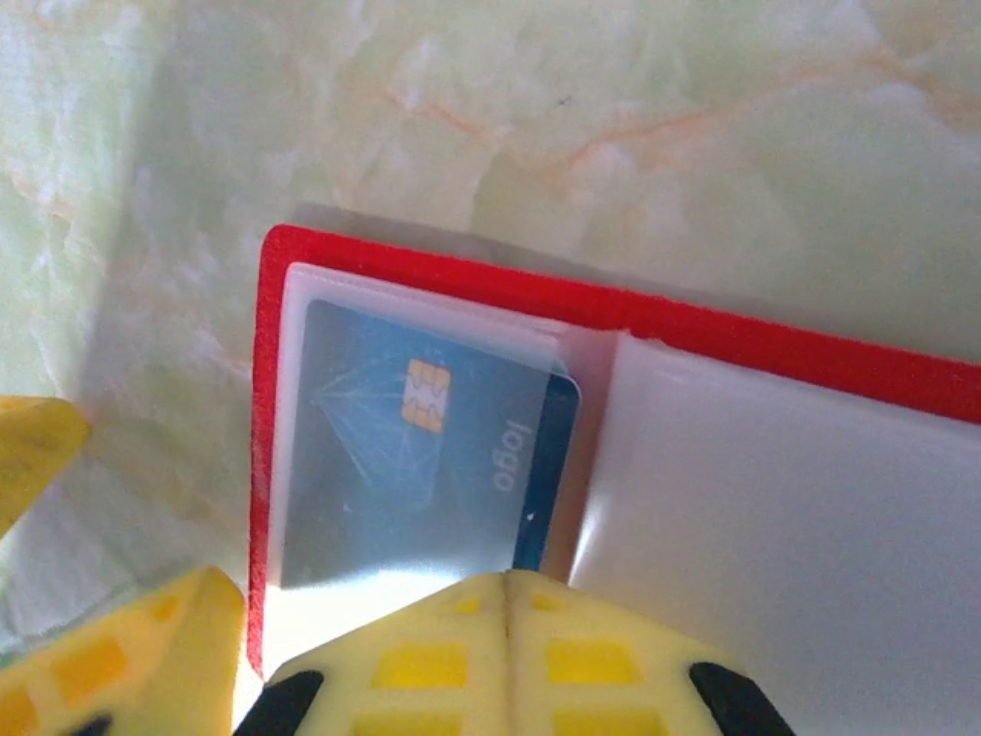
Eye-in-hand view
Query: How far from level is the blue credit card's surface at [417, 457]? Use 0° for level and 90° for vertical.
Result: 3 degrees.
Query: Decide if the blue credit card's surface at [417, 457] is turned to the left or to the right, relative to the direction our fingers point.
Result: Left.
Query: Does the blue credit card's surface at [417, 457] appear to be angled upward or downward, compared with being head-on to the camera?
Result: Down.
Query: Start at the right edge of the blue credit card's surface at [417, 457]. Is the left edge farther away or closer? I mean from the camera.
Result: Farther away.
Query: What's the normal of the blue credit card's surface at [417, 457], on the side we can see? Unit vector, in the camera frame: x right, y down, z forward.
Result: x=-0.50, y=0.17, z=-0.85
